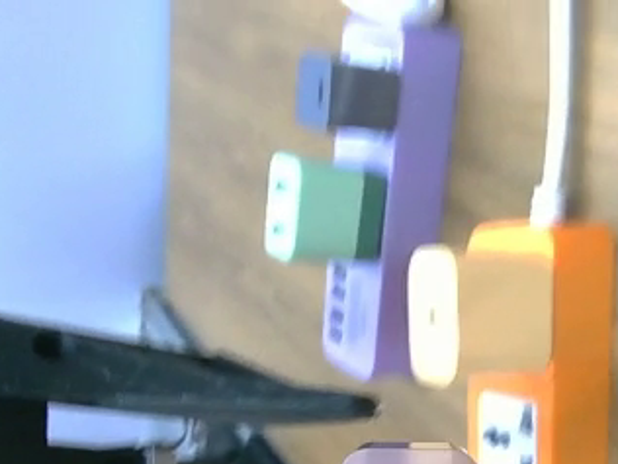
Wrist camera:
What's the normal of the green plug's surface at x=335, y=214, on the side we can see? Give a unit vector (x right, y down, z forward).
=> x=0.45, y=0.18, z=-0.87
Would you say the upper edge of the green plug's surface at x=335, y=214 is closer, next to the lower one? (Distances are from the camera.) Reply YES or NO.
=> YES
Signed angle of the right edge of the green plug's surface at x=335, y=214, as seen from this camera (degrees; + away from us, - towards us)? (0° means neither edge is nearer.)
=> 29
